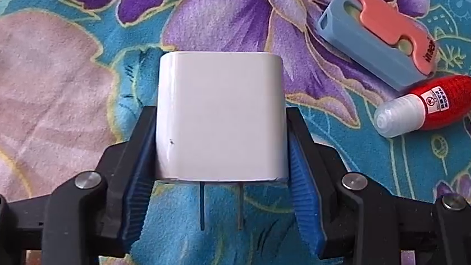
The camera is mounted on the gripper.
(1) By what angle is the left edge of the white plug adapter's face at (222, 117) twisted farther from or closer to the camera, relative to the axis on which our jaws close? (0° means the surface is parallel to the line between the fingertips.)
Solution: 0°
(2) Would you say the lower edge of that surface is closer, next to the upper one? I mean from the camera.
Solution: Yes
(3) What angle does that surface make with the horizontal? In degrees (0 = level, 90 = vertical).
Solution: 10°
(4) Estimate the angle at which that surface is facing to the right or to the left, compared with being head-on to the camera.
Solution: Right by 1°
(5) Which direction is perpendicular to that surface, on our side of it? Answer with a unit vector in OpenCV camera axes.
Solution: [0.06, -0.18, -0.98]
